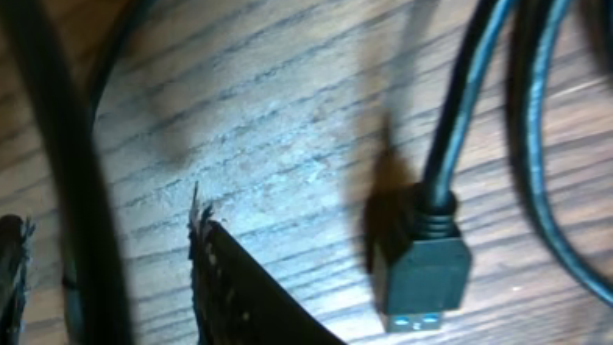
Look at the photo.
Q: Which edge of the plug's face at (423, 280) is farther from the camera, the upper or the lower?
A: lower
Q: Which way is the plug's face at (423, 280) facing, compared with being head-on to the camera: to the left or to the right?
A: right
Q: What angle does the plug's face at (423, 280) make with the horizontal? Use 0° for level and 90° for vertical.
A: 10 deg
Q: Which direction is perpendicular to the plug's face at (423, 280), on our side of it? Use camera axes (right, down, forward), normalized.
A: x=0.21, y=0.68, z=-0.70
